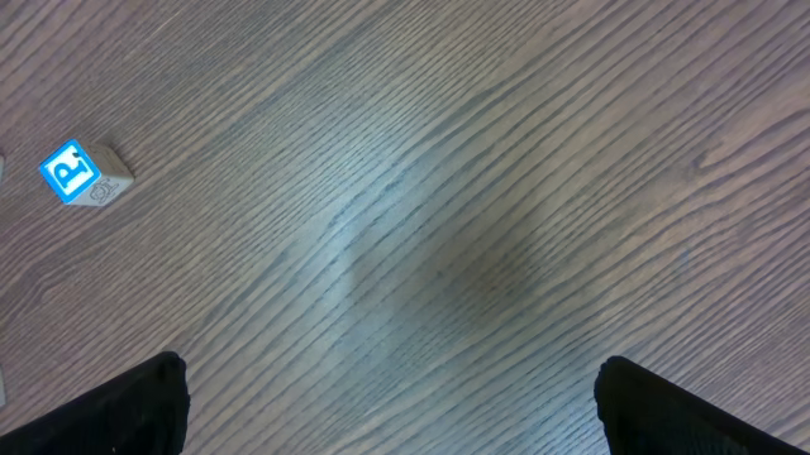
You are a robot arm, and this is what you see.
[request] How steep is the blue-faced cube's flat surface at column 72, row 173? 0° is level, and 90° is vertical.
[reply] 2 deg
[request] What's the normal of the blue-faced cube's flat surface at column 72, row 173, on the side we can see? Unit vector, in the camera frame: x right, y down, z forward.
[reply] (-0.02, 0.01, -1.00)
